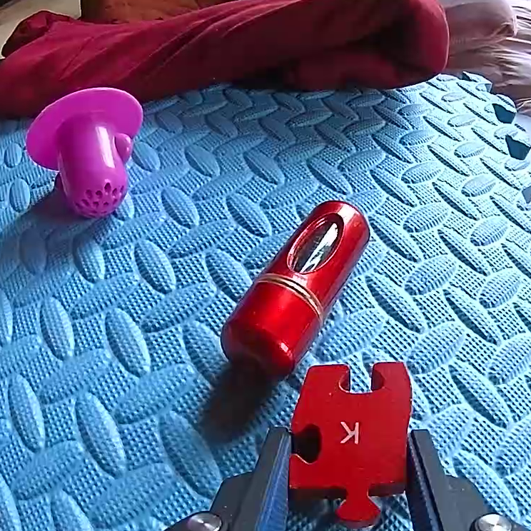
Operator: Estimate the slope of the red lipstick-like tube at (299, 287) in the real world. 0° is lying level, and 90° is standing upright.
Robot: 1 degree.
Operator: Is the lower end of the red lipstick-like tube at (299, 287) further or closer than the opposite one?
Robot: Closer.
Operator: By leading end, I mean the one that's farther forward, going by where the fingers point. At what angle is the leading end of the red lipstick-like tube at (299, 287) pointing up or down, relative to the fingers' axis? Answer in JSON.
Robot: {"direction": "up", "degrees": 40}
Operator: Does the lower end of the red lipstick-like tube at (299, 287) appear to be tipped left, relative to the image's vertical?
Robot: Yes.
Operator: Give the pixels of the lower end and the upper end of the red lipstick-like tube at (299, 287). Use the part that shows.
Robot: (250, 372) and (350, 204)
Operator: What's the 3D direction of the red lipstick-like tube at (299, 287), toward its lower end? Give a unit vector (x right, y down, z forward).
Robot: (-0.47, 0.69, -0.55)
